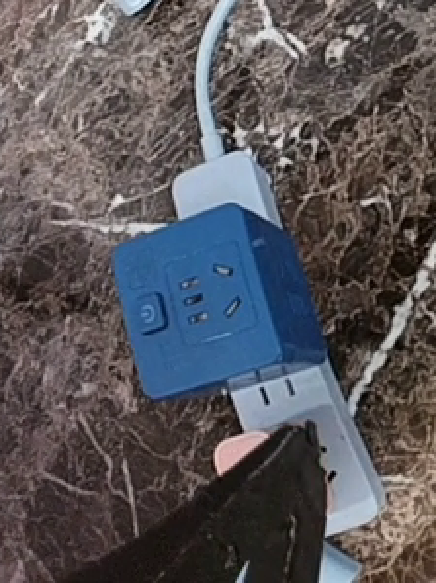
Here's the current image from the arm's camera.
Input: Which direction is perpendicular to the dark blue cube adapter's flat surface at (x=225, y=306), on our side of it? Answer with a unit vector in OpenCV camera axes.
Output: [-0.43, -0.10, -0.90]
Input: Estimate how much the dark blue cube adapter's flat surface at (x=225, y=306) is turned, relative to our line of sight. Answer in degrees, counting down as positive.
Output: -5
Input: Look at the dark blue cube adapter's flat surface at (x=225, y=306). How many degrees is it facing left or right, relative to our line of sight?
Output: 25 deg left
